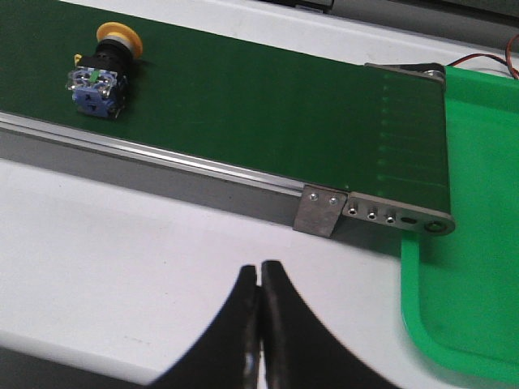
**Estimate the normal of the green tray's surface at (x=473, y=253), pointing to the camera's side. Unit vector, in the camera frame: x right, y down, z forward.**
(0.08, -0.55, -0.83)

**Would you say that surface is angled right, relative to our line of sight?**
Yes

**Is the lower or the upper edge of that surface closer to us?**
Lower

